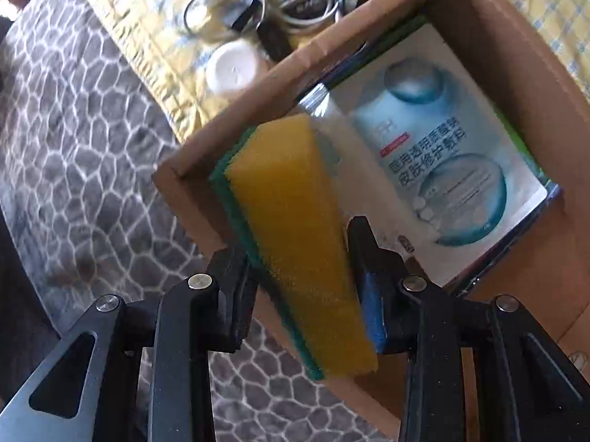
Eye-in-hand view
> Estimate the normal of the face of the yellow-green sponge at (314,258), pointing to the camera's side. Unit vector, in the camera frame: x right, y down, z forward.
(-0.11, 0.39, -0.91)
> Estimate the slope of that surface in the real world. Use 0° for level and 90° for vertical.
17 deg.
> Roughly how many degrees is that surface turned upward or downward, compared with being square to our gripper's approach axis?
Upward by 6 deg.
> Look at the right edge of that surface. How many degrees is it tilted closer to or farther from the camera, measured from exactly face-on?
Closer to the camera by 3 deg.
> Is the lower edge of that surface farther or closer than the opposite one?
Farther.
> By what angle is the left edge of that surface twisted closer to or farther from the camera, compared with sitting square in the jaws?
Farther from the camera by 4 deg.
